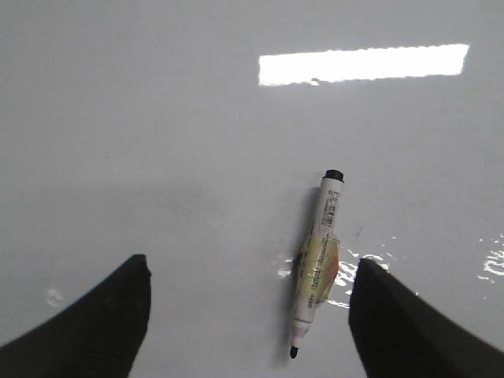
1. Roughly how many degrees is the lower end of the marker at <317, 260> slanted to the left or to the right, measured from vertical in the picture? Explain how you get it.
Ends: lower <295, 359>; upper <337, 170>
Result: 12 deg to the left
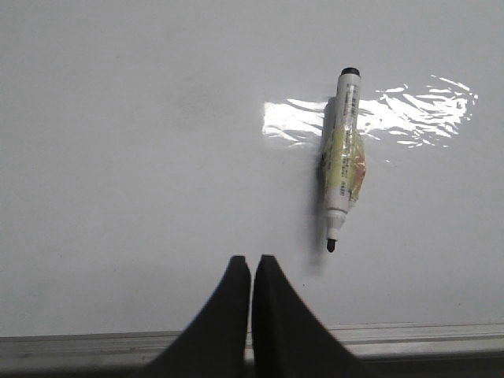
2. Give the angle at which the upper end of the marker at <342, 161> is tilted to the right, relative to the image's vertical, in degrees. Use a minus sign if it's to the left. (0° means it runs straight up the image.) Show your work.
Ends: upper <352, 68>; lower <333, 252>
Result: 6
